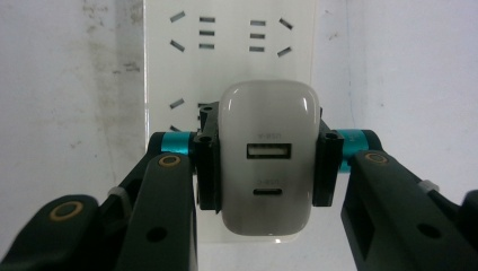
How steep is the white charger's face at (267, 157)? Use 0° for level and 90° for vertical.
7 degrees
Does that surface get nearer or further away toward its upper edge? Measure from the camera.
nearer
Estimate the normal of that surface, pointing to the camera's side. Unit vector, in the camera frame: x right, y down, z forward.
x=-0.02, y=0.20, z=-0.98
